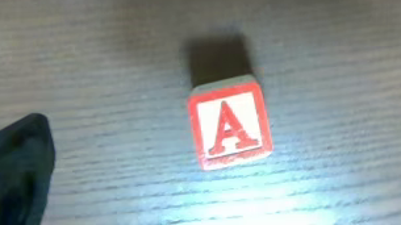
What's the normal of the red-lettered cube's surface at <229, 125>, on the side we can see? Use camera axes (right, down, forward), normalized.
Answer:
x=-0.07, y=0.18, z=-0.98
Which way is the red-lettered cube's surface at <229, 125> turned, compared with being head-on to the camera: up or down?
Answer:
Down.
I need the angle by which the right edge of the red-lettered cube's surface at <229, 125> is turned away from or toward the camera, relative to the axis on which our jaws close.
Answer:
Away by 2 degrees.
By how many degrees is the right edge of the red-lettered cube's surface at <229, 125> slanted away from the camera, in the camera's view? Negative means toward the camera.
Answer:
0
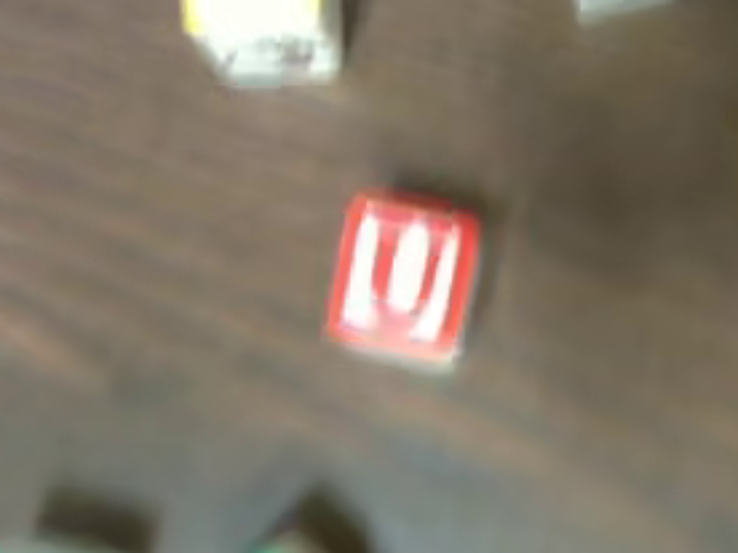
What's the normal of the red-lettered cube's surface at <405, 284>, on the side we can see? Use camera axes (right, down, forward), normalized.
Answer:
x=-0.16, y=-0.18, z=-0.97
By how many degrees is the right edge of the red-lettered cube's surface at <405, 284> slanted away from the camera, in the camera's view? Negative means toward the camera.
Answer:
-7
